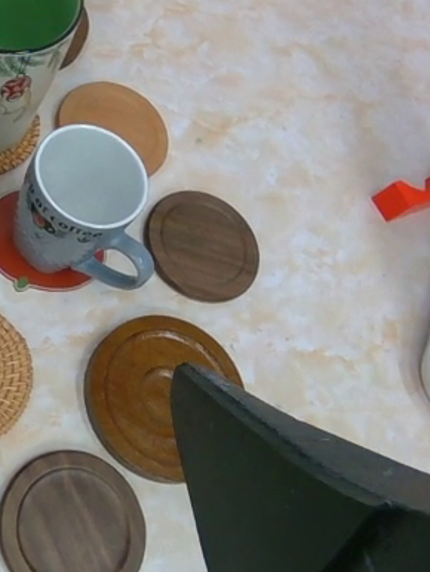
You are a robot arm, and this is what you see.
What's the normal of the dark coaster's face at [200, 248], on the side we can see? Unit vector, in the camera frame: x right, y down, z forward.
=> x=0.50, y=-0.38, z=-0.78
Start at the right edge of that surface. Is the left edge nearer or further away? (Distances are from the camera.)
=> nearer
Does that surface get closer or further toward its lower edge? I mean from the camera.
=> closer
